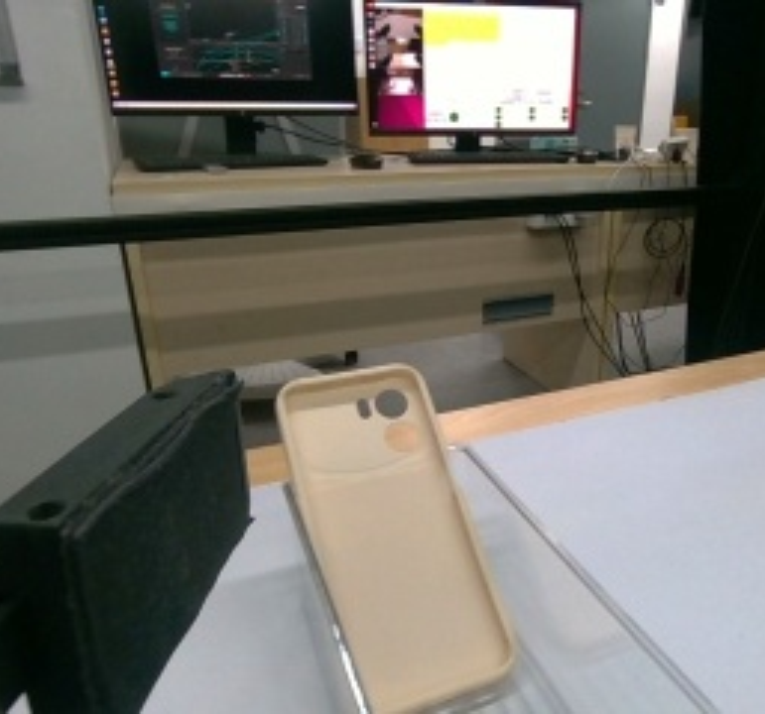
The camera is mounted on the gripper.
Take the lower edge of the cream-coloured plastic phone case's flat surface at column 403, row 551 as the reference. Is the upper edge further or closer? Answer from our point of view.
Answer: further
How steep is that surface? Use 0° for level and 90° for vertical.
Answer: 36°
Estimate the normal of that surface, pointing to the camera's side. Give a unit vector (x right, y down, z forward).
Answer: [0.06, -0.57, -0.82]
